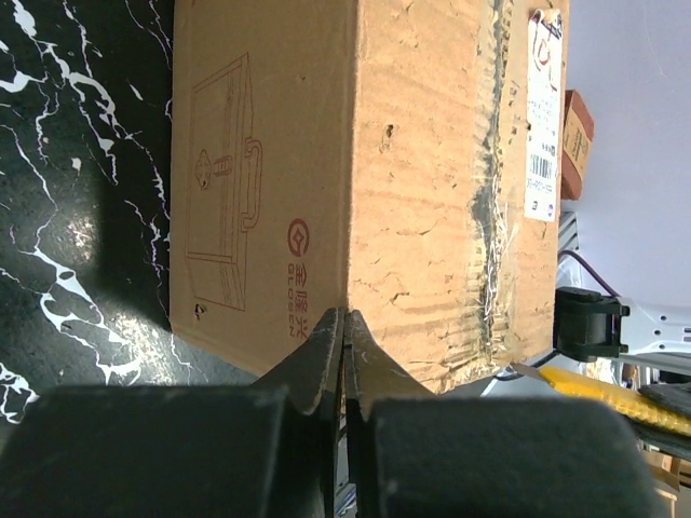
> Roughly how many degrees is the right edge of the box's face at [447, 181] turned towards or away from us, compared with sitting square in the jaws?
42° away from us
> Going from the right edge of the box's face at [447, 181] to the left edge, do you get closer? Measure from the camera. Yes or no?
Yes
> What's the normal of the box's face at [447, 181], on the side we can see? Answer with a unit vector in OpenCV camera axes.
(0.67, 0.04, -0.74)
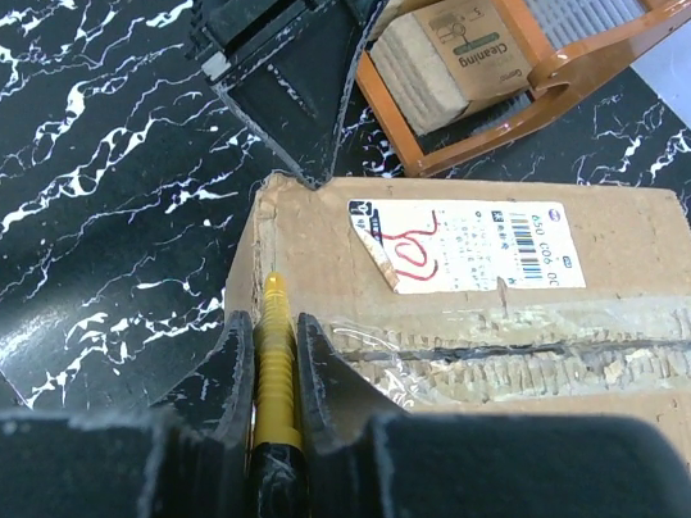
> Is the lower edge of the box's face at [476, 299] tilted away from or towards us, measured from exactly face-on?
Towards us
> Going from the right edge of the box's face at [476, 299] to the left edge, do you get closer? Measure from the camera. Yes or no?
Yes
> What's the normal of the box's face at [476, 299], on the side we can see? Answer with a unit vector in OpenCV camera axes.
(0.30, -0.29, -0.91)
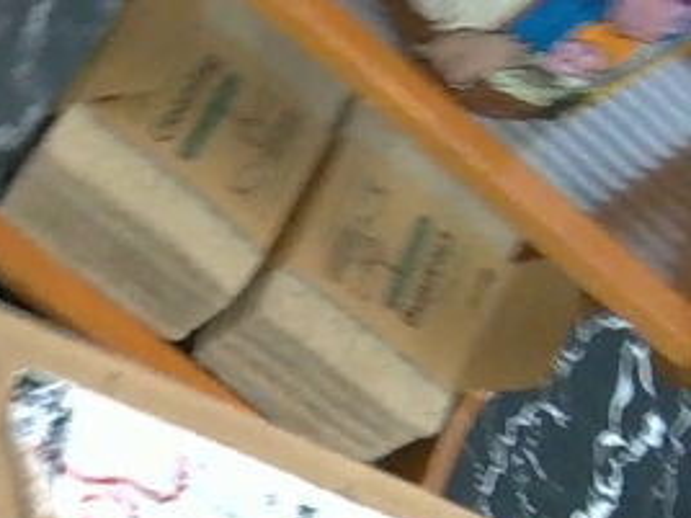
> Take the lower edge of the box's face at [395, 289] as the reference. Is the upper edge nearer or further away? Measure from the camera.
Further away
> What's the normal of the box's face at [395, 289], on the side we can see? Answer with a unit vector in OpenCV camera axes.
(0.63, -0.39, -0.67)
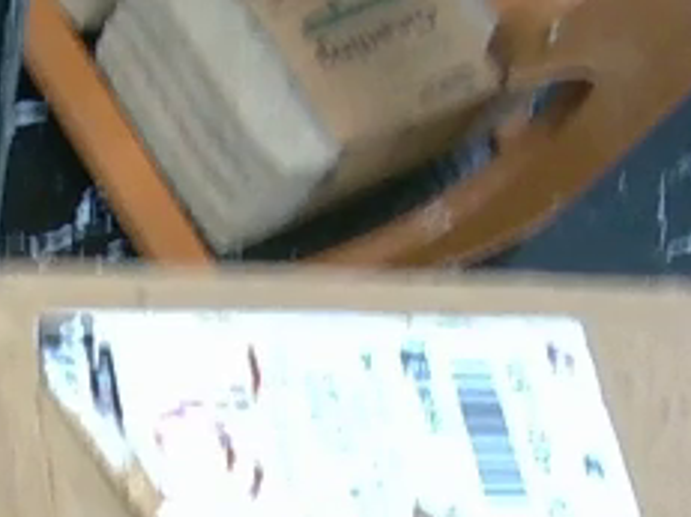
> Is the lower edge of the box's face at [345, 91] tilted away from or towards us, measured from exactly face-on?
Towards us
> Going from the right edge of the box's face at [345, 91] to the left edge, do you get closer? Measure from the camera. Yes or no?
Yes
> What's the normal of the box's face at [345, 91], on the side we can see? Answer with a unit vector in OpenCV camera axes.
(0.43, -0.51, -0.74)
